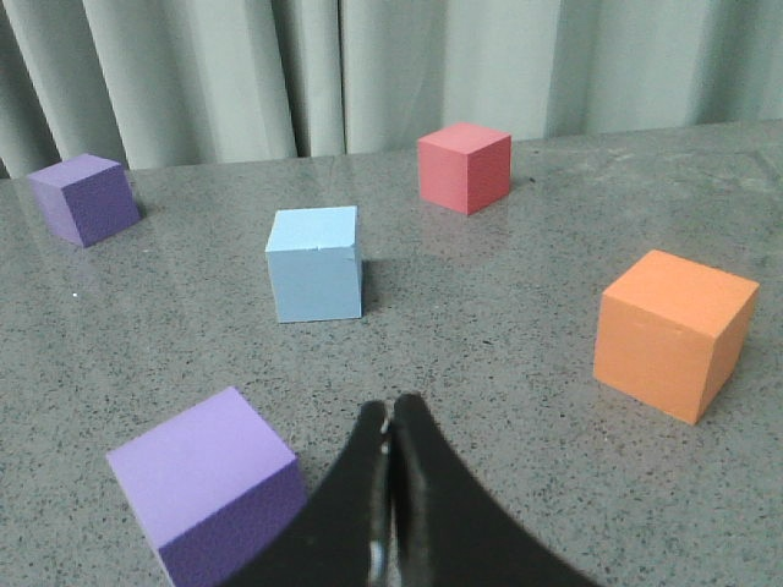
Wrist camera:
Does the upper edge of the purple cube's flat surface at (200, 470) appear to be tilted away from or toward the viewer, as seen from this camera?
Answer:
away from the viewer
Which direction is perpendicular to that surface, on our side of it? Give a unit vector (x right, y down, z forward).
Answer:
[-0.07, -0.81, -0.58]
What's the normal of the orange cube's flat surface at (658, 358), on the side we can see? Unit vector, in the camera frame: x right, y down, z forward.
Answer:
[-0.70, 0.46, -0.55]
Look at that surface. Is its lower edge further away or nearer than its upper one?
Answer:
further away
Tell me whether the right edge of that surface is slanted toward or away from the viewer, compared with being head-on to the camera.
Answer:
toward the viewer
